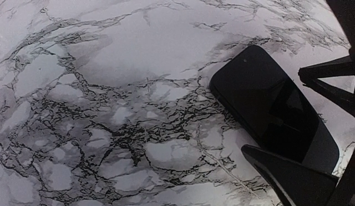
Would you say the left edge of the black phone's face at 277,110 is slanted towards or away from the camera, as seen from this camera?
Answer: towards the camera
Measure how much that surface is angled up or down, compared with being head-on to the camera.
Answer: up by 19 degrees
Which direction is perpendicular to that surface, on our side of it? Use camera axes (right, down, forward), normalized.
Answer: (0.09, -0.31, -0.95)
